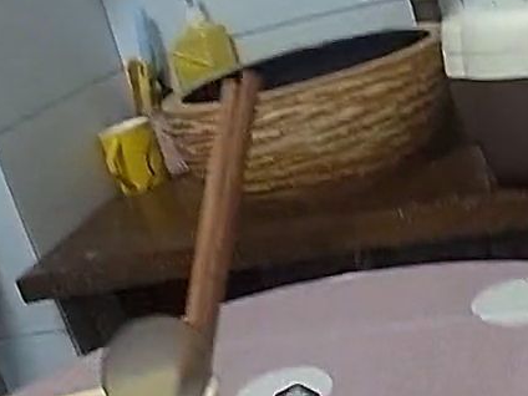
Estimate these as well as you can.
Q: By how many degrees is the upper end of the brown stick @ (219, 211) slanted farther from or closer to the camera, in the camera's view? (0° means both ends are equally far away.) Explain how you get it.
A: Ends: upper (244, 69); lower (196, 354)
Axis, lower to upper (right, down, forward): x=0.16, y=-0.98, z=0.10
Result: 4 degrees farther
